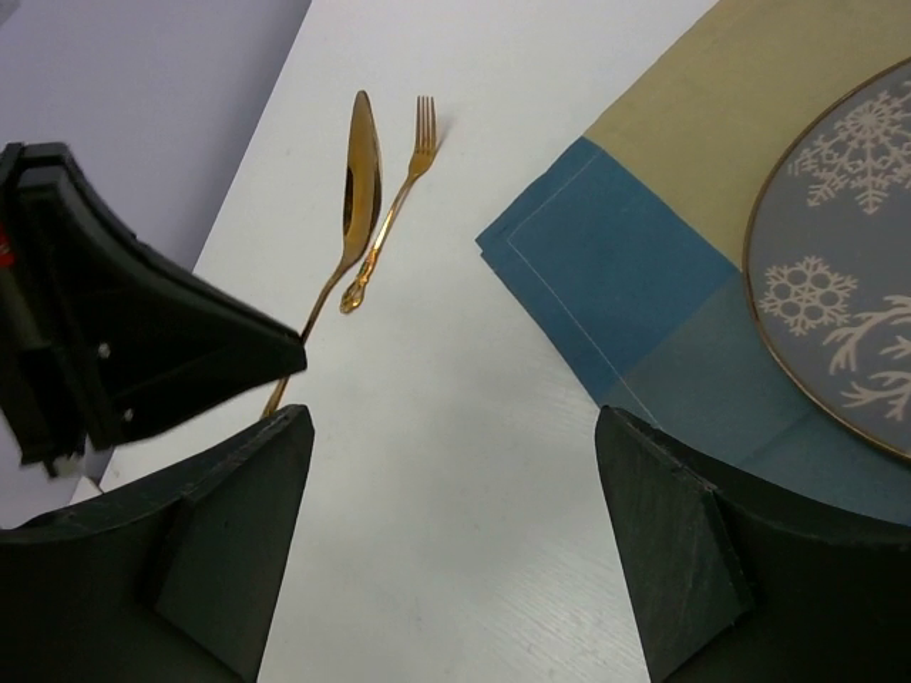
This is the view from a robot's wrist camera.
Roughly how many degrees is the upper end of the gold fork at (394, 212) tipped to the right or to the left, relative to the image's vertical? Right by 26°.
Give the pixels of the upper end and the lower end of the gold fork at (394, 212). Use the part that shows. (446, 104) and (345, 313)
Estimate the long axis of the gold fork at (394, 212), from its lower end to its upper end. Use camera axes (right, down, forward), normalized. (0.43, -0.90, 0.00)
